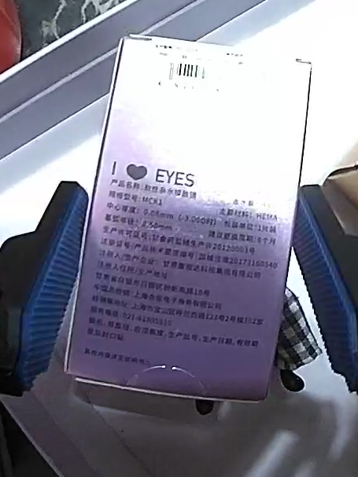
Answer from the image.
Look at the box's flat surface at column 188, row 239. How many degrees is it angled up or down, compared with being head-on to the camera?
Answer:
3° down
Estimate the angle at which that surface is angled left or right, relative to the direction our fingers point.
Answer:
2° left
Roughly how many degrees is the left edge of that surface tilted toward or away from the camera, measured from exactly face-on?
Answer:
0°
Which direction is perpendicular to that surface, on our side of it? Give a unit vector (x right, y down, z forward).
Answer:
(-0.02, 0.05, -1.00)
